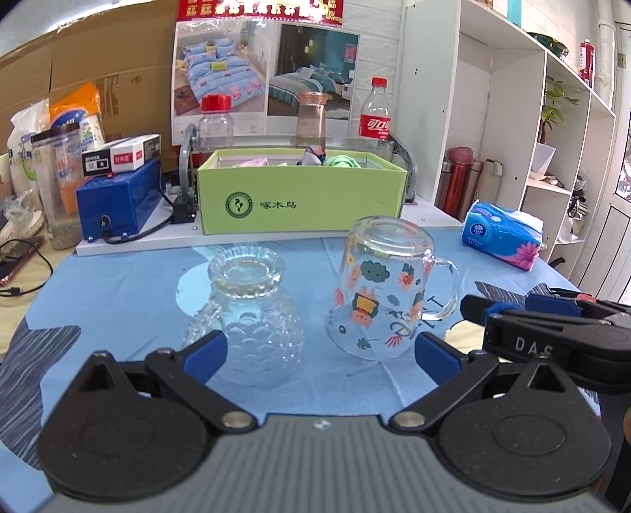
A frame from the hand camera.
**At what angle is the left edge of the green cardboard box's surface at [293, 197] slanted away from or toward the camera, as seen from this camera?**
7° toward the camera

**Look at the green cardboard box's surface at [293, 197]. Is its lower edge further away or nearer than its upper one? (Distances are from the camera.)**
Further away

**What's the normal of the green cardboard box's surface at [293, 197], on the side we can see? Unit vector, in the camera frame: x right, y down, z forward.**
x=0.18, y=0.49, z=-0.85

